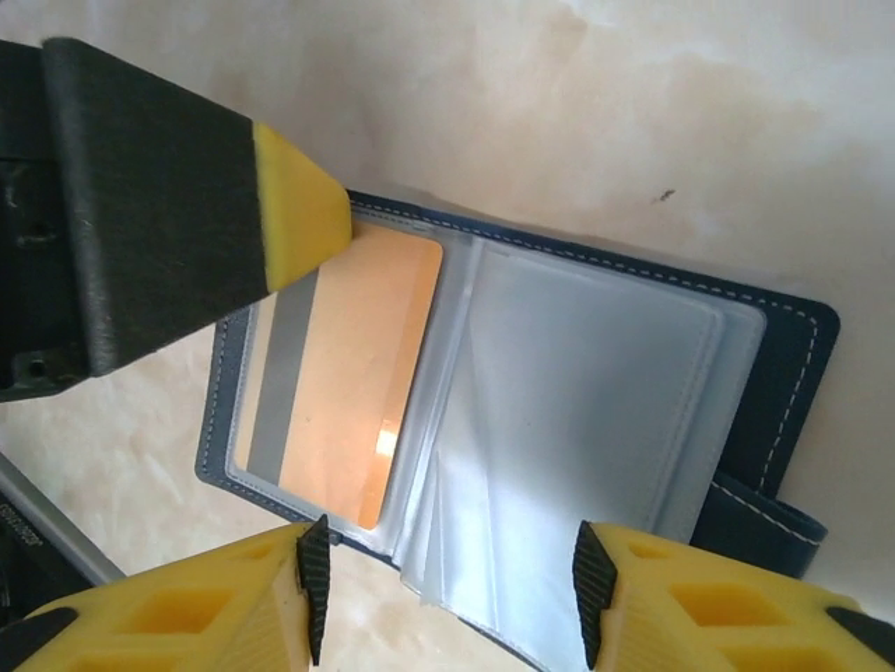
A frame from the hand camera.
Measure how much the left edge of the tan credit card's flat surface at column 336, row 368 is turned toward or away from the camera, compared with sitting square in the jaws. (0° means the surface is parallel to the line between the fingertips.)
26° away from the camera
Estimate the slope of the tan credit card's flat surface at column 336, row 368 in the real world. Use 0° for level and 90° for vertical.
5°
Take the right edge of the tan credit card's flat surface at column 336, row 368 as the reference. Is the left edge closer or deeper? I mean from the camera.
deeper
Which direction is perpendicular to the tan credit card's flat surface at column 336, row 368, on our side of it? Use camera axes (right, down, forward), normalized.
x=-0.44, y=0.05, z=-0.90
